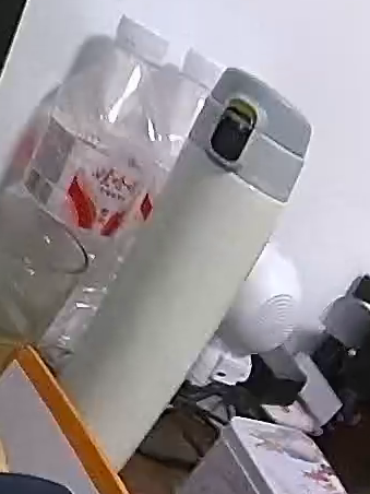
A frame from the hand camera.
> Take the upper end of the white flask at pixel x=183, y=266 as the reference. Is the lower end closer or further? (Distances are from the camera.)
further
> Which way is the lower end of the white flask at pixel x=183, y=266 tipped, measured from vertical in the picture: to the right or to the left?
left
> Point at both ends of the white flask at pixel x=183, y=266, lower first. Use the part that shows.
x=83, y=442 and x=263, y=81
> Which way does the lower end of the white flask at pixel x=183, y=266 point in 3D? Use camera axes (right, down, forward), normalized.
[-0.47, 0.84, 0.26]
